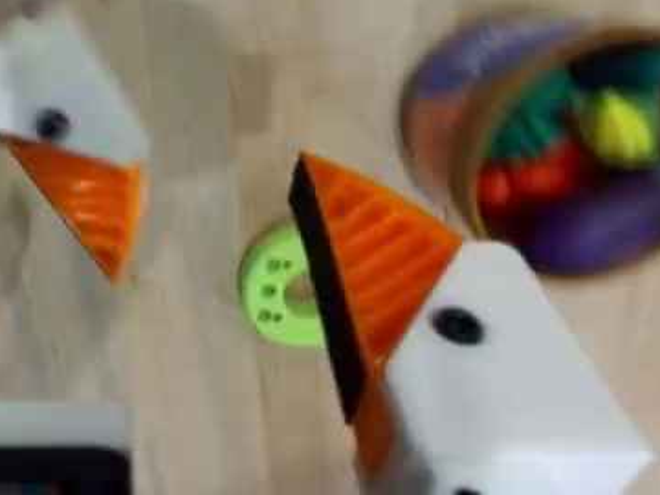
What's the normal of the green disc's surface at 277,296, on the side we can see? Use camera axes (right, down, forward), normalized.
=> (0.33, 0.45, -0.83)
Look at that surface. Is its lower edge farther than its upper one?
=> Yes.
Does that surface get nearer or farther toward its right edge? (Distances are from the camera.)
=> Farther.
